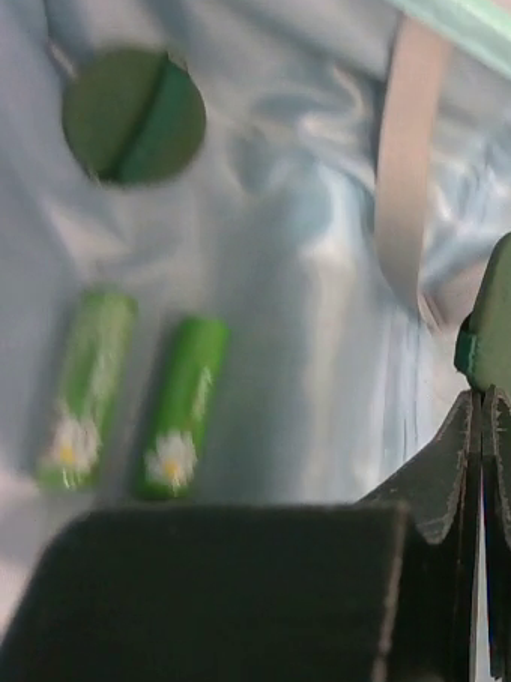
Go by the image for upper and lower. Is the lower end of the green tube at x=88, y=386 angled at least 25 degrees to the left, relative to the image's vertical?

No

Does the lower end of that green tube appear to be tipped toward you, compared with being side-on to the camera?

Yes

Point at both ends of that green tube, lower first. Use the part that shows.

x=63, y=489 and x=110, y=289

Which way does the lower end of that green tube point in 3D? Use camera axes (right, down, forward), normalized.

(-0.13, 0.95, -0.27)

